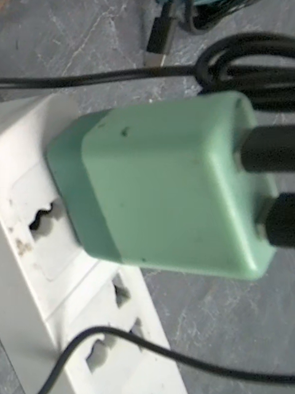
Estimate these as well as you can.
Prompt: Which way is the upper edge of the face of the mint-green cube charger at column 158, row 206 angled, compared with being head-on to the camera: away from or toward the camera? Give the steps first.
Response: Normal (right, down, forward): x=-0.36, y=0.54, z=-0.76
Result: Toward

